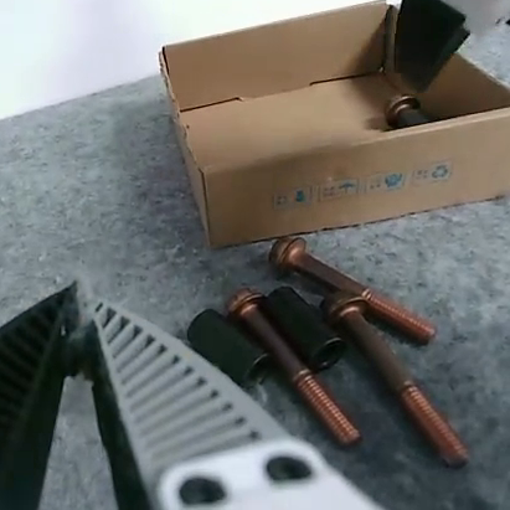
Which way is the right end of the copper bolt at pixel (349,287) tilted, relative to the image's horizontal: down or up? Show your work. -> Ends: right (433,336); left (274,244)
Result: down
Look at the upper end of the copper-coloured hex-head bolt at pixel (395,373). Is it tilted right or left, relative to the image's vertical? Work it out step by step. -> Ends: upper (336,292); lower (460,466)
Result: left
